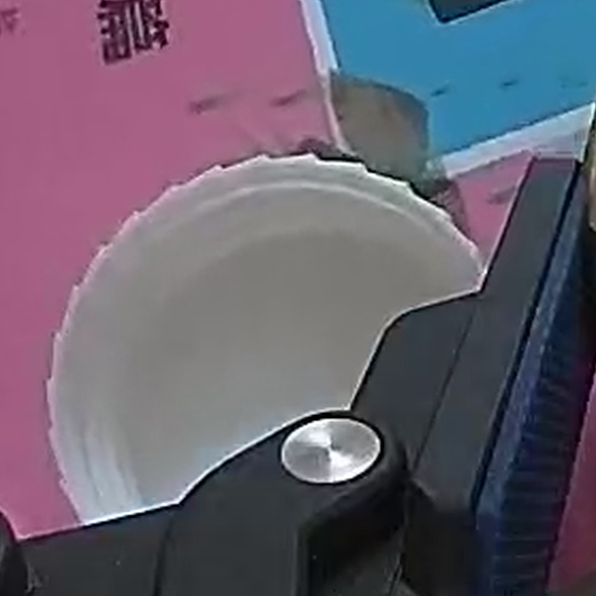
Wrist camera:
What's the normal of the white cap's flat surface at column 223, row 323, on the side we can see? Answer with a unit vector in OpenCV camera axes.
(-0.15, 0.02, -0.99)
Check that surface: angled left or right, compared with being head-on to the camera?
left
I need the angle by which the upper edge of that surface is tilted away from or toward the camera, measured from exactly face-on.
toward the camera by 3 degrees
